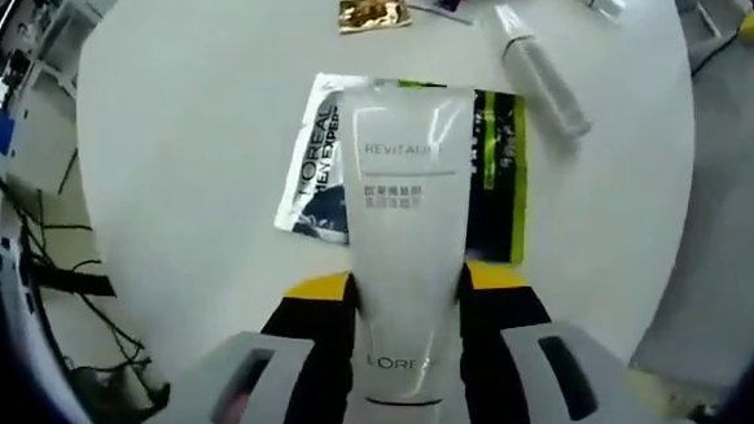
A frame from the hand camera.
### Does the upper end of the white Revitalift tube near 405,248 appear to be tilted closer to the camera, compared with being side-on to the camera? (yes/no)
yes

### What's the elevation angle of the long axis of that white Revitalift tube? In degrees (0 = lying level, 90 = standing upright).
24°

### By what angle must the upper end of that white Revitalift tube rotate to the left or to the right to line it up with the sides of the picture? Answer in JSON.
{"turn": "right", "degrees": 2}

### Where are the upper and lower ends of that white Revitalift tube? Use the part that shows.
399,86 and 407,405

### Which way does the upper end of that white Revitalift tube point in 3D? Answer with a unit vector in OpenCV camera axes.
(-0.05, -0.96, -0.27)

